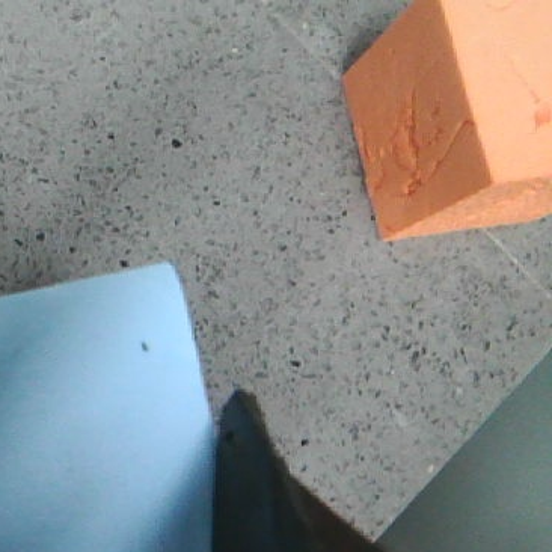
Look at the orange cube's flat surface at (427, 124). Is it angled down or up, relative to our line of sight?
Down.
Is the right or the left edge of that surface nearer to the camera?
Right.
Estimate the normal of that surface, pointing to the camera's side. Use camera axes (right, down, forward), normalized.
x=-0.91, y=0.16, z=-0.38
